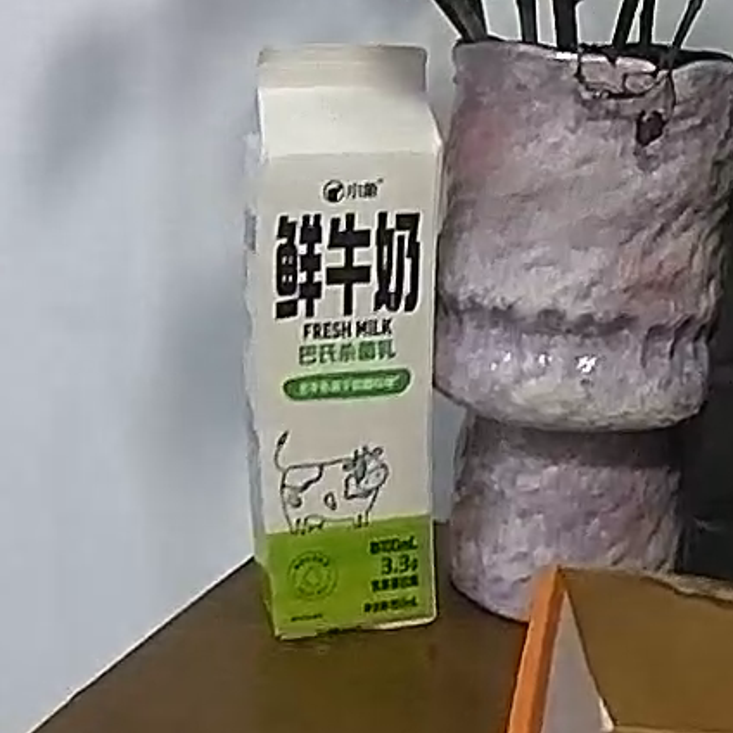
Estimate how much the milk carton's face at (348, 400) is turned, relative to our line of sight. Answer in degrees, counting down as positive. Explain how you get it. Normal (right, down, forward): x=0.17, y=0.26, z=-0.95
Result: 17
